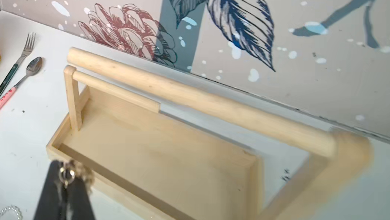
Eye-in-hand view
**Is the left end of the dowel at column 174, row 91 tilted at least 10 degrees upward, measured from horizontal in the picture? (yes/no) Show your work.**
Ends: left column 68, row 52; right column 337, row 150
Result: yes

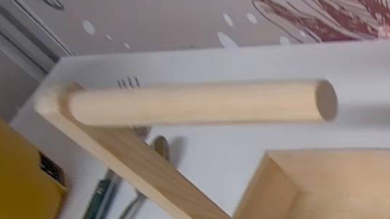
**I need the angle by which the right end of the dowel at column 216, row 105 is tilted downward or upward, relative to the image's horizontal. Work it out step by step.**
Ends: right column 337, row 101; left column 68, row 111
Result: 2 degrees upward

